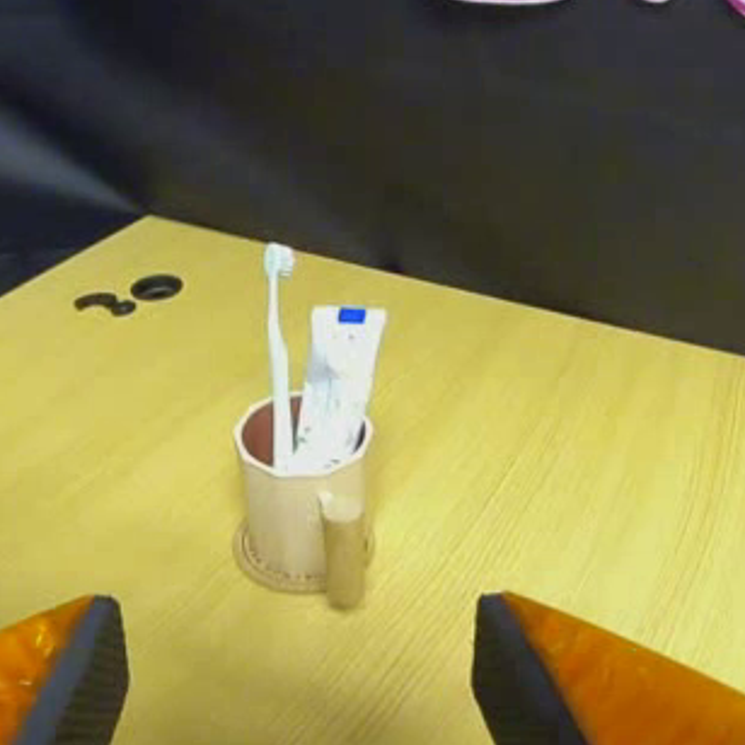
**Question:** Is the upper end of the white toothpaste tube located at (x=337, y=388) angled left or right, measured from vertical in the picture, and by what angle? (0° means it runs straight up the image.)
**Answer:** right by 13°

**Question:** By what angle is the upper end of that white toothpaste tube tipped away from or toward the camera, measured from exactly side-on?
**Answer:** away from the camera by 4°

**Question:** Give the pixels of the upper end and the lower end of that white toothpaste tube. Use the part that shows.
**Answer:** (x=356, y=304) and (x=318, y=473)

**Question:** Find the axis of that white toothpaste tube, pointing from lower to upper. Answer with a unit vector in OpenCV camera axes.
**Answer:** [0.18, -0.98, 0.09]

